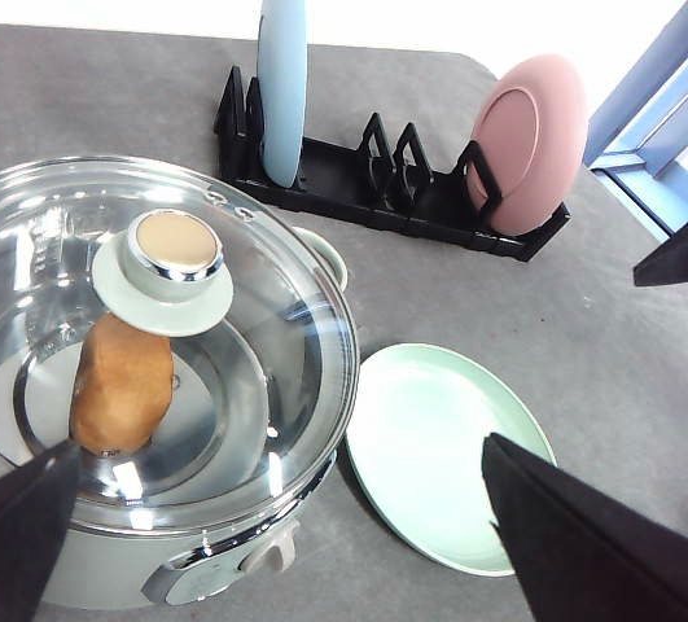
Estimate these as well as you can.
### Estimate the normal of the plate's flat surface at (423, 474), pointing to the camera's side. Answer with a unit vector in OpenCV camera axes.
[0.42, -0.61, -0.67]

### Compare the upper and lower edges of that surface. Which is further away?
The upper edge.

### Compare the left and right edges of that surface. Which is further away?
The right edge.

